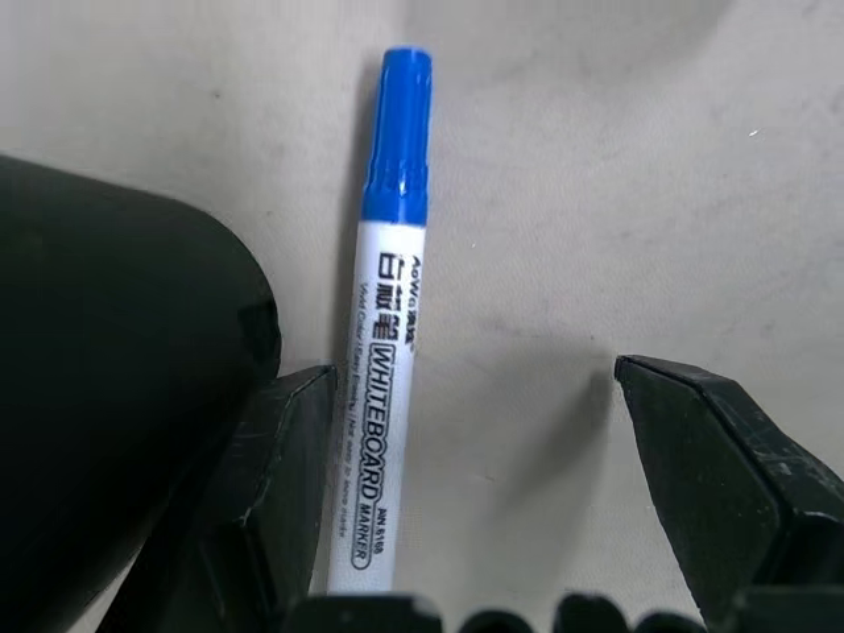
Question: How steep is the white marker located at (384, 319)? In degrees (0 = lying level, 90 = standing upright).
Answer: 3 deg

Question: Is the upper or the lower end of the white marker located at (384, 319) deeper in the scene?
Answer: lower

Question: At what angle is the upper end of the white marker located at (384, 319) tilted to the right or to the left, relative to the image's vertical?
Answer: right by 5 deg

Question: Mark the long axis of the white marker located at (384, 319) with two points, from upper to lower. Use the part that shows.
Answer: (410, 48) and (359, 594)

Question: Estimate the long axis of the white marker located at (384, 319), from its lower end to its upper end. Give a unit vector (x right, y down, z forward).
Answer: x=0.10, y=-0.99, z=-0.14

